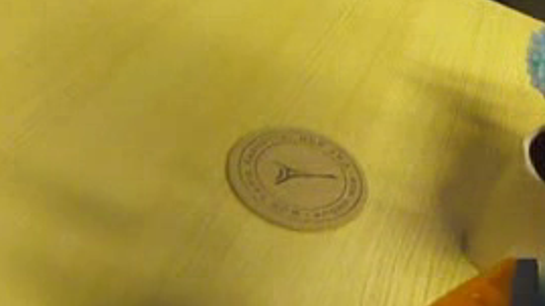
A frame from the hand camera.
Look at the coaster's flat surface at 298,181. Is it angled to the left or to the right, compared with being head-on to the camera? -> to the right
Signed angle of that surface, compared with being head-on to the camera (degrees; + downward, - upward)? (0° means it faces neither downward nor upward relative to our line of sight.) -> -37
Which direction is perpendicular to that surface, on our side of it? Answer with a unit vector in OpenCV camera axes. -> (0.20, -0.62, -0.76)
